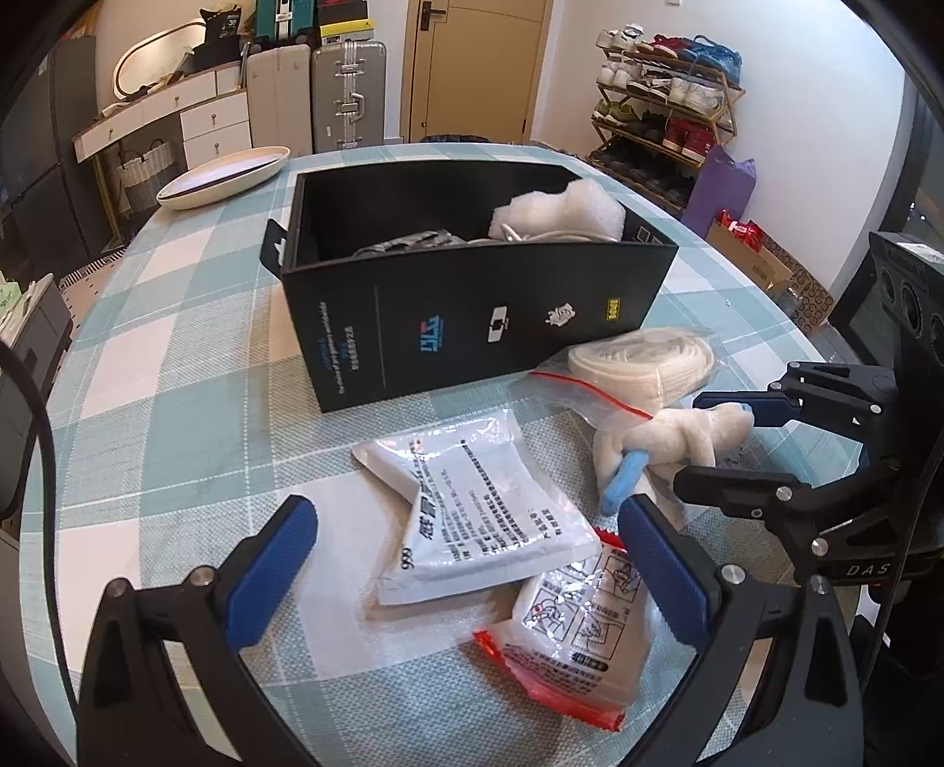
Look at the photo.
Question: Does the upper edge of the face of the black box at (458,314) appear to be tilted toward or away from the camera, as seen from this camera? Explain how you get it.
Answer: Normal (right, down, forward): [0.35, 0.74, -0.58]
Result: Toward

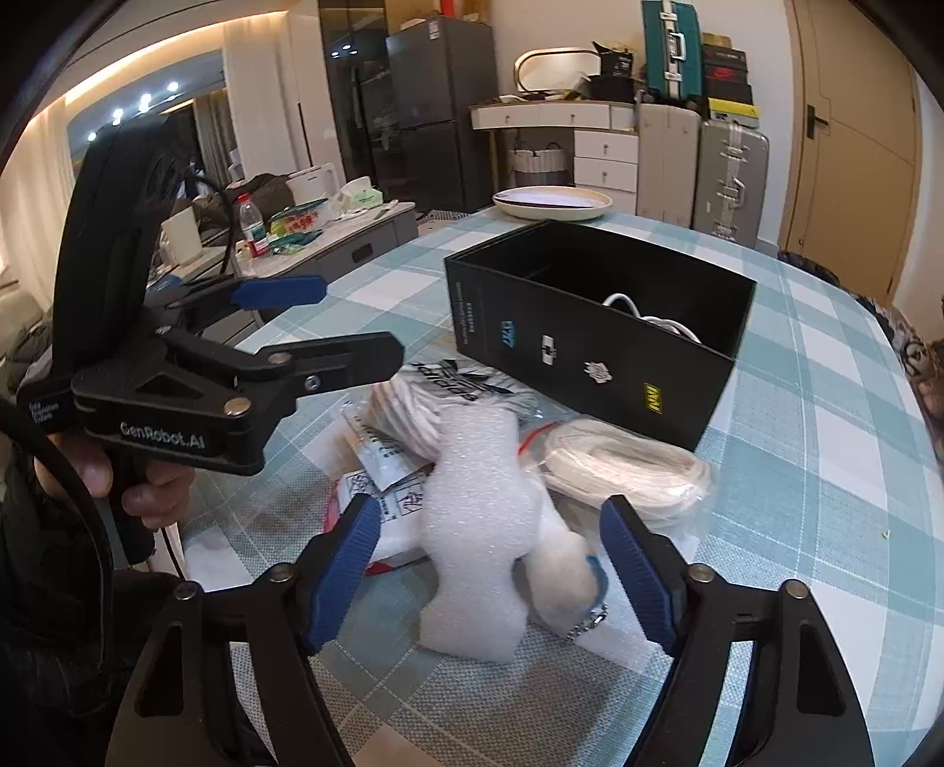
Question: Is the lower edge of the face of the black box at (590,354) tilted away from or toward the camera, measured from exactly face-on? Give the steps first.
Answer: Normal (right, down, forward): [-0.69, 0.52, -0.50]
Result: Away

